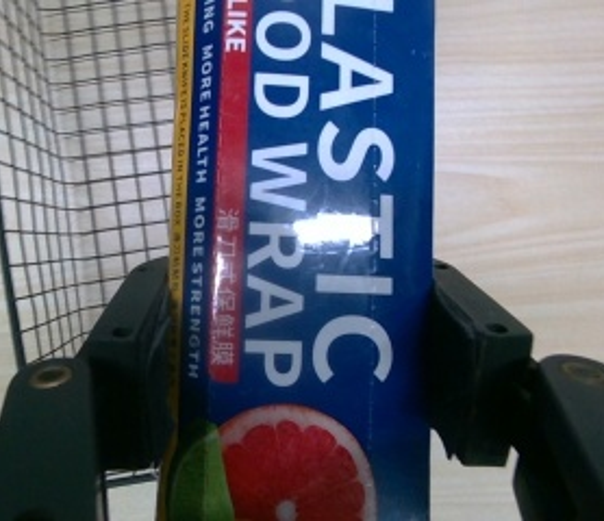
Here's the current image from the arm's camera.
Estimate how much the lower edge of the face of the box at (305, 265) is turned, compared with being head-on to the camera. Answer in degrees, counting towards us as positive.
4

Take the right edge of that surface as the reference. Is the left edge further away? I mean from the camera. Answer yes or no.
No

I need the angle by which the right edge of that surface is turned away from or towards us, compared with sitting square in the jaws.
Away by 6 degrees

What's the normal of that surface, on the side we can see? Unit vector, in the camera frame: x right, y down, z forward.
x=0.22, y=-0.07, z=-0.97

